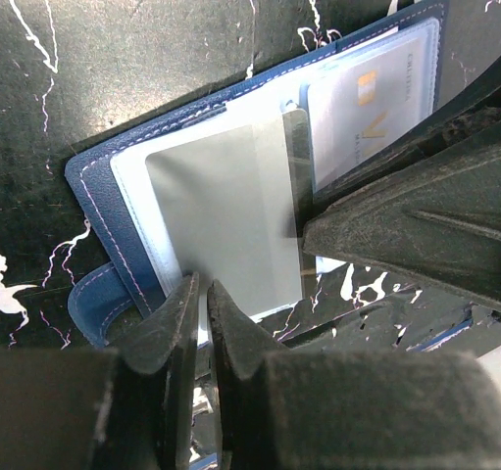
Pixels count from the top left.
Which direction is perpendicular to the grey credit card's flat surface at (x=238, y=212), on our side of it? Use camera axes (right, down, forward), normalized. (0.47, 0.41, -0.78)
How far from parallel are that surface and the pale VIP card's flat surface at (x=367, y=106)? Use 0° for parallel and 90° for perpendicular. 3 deg.
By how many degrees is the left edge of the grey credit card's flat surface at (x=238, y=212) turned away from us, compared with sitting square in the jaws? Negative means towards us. -23
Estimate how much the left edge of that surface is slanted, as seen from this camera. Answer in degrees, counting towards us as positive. 29
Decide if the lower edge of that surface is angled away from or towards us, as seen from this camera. Away.
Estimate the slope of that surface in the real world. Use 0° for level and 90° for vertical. 5 deg.
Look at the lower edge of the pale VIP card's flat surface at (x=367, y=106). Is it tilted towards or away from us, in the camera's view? Away.
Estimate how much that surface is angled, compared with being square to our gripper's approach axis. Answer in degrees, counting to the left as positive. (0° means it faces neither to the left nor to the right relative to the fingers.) -26
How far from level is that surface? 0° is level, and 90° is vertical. 6 deg.
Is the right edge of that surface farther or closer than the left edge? Farther.
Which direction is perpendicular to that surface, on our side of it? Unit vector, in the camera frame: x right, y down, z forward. (0.49, 0.37, -0.79)
